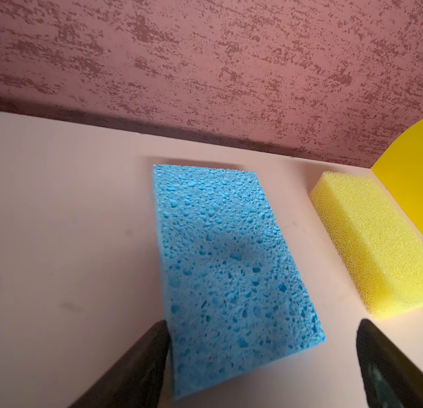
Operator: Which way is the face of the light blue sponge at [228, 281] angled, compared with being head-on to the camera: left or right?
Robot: Right.
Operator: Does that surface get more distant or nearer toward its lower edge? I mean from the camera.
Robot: Nearer.
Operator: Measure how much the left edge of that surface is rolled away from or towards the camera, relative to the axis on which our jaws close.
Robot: 21° towards the camera.
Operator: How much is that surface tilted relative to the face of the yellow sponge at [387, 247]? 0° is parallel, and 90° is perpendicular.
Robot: 1°.
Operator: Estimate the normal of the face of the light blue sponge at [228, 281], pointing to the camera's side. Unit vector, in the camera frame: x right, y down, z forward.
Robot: (0.22, -0.66, -0.72)
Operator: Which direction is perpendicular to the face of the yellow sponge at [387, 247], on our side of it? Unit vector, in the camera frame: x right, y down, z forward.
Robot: (0.21, -0.66, -0.72)
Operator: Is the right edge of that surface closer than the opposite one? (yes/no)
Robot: No.
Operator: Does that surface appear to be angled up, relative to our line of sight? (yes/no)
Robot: Yes.
